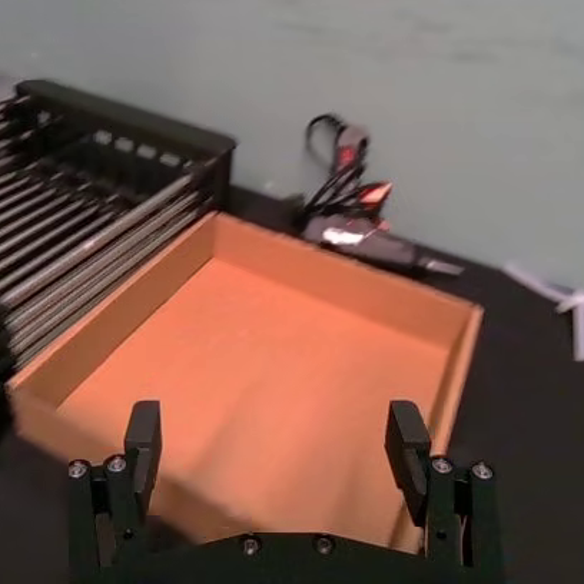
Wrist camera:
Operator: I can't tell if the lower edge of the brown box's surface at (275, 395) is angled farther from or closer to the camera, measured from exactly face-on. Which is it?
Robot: closer to the camera
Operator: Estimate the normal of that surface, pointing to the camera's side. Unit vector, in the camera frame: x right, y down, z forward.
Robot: (0.13, -0.77, -0.62)
